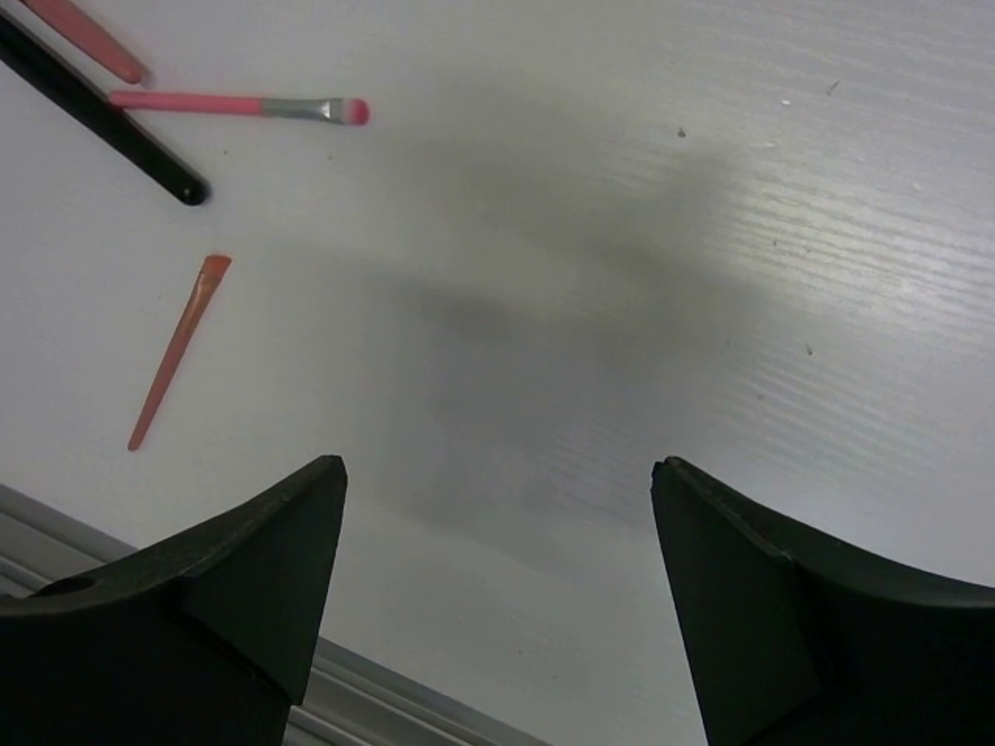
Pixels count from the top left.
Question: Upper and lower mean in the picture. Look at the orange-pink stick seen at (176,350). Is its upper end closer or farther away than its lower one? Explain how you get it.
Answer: Ends: upper (220,254); lower (130,450)
Axis, lower to upper (right, down, forward): [0.55, -0.75, -0.37]
Result: closer

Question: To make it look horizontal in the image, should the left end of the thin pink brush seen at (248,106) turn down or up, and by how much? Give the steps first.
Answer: Ends: left (110,98); right (369,112)
Result: turn it down by 3°

